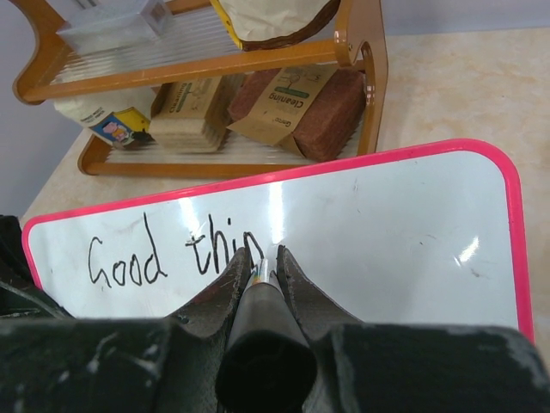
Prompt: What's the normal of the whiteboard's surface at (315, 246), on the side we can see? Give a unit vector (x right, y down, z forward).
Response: [-0.34, 0.19, -0.92]

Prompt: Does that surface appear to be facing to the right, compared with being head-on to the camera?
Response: No.

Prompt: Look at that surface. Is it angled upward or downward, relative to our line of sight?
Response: Downward.

